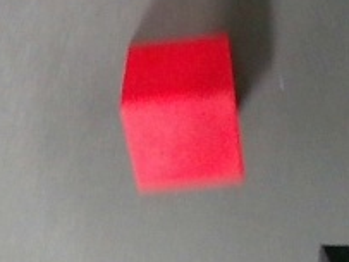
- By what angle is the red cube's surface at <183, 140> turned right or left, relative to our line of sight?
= Left by 2°
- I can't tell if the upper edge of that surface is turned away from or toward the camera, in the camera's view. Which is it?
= Toward the camera
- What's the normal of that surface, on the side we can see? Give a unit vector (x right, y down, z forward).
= [-0.03, 0.60, -0.80]
